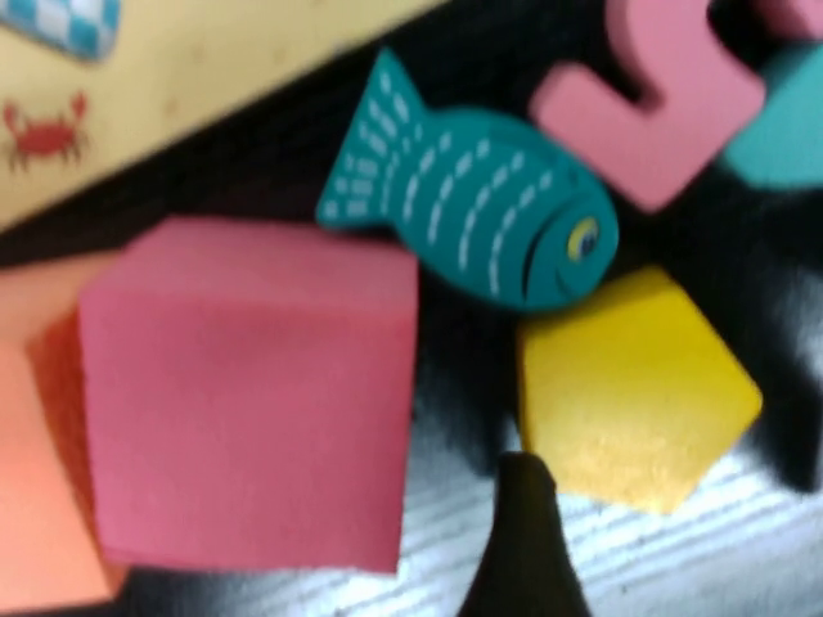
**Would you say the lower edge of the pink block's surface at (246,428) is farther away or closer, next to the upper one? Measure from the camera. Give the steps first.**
Normal (right, down, forward): (-0.02, 0.30, -0.95)
Result: farther away

